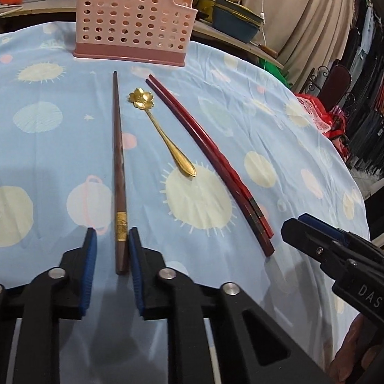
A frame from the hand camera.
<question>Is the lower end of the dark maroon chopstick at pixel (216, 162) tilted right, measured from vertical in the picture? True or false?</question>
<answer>true</answer>
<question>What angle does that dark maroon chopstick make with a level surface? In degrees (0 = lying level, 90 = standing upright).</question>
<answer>1 degree</answer>
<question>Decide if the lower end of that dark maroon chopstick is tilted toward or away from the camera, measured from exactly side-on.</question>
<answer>toward</answer>
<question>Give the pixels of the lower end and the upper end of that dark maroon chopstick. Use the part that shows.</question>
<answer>(271, 254) and (146, 79)</answer>
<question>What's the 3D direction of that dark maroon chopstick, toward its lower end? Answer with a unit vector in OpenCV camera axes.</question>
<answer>(0.50, 0.81, -0.30)</answer>
